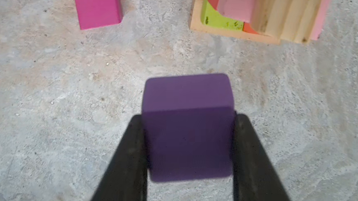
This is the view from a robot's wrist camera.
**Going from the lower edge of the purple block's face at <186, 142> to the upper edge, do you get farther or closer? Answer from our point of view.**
closer

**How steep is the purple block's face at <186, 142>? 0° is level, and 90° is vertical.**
9 degrees

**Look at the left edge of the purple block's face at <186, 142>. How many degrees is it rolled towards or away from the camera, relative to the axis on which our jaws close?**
towards by 2 degrees

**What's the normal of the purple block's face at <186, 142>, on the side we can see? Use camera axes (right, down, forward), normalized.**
x=0.00, y=0.60, z=-0.80

